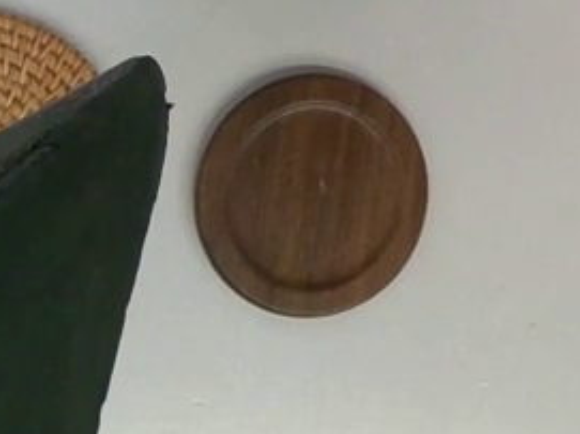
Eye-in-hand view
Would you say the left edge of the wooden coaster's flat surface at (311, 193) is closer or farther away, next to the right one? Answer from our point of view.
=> Closer
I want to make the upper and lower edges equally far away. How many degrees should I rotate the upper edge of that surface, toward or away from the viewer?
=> Turn it 4° away from the viewer
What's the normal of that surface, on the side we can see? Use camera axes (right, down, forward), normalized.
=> (0.23, 0.08, -0.97)
